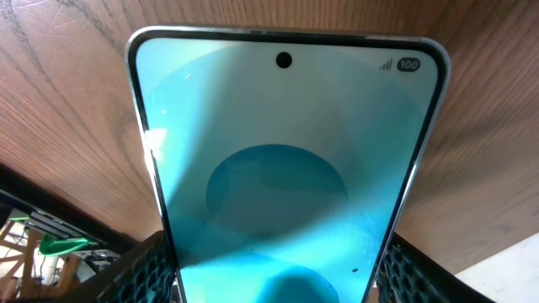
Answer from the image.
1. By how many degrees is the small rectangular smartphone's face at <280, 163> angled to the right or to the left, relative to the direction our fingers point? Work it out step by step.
Normal (right, down, forward): (-0.07, 0.47, -0.88)
Fingers: (0.01, -0.44, 0.90)
Result: to the left by 4 deg
